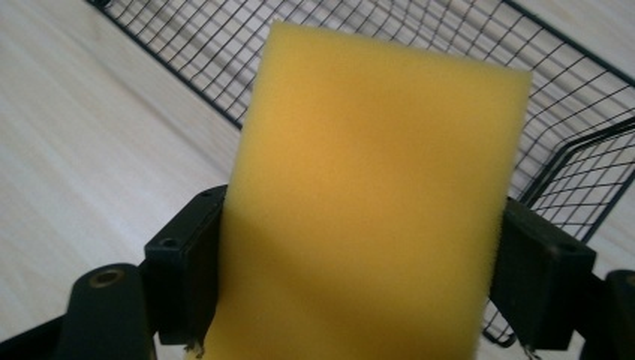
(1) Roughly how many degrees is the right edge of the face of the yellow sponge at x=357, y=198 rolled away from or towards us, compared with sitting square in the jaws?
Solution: towards us by 4°
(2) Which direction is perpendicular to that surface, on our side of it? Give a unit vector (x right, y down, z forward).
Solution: x=-0.07, y=0.02, z=-1.00
